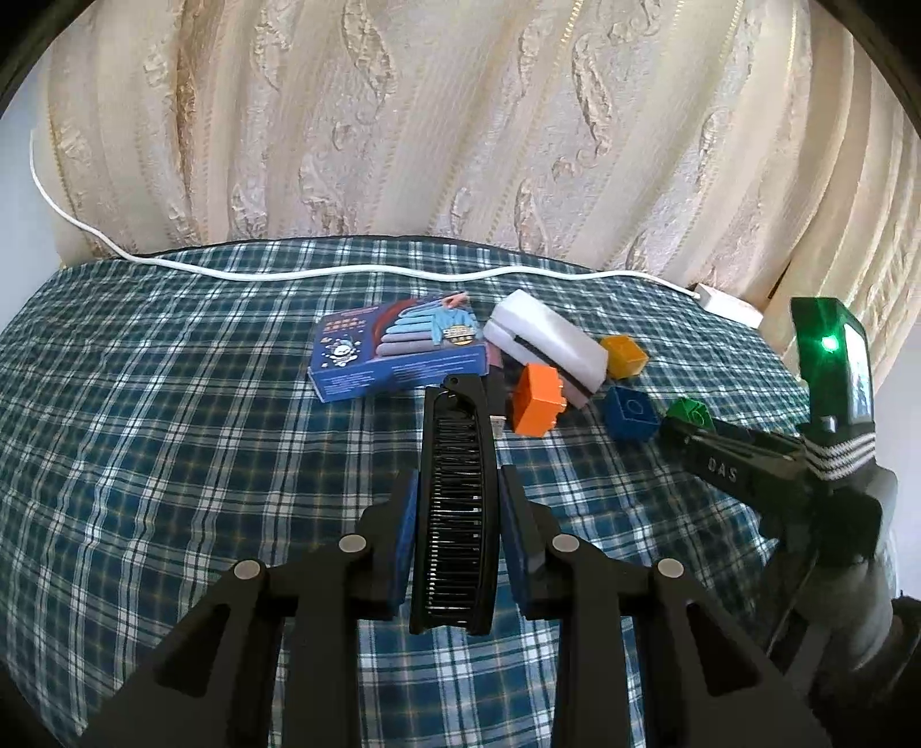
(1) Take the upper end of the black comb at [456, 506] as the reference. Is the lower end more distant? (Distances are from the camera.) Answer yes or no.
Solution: no
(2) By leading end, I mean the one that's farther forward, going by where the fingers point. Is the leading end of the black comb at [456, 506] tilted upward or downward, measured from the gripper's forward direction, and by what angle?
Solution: 32° up
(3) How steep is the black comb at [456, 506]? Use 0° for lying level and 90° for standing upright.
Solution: 4°
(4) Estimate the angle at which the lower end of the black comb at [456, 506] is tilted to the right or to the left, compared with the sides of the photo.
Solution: 1° right
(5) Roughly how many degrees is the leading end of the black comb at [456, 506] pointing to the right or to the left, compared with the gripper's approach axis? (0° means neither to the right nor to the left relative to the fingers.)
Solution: 1° left
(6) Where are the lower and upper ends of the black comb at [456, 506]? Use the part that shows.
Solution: [459, 635] and [454, 374]
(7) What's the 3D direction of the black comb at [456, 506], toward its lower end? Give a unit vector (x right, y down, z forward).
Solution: [0.02, 0.72, -0.69]
